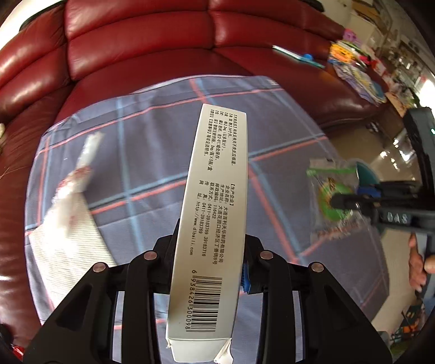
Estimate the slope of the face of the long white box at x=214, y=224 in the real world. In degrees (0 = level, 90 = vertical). 7 deg
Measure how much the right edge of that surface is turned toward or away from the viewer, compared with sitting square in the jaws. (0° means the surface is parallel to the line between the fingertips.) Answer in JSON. {"direction": "away", "degrees": 9}
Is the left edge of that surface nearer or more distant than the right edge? nearer
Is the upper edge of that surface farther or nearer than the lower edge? farther
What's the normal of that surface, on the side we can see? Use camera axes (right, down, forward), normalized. x=0.21, y=-0.39, z=-0.90
